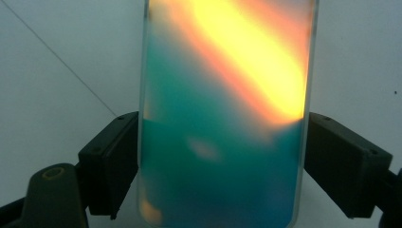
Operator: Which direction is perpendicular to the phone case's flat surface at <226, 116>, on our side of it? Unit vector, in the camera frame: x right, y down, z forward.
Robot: (-0.01, 0.11, -0.99)
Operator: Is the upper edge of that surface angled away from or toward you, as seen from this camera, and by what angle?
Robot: Toward by 7°.
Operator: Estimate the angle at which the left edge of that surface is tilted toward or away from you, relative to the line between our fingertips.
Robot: Away by 1°.
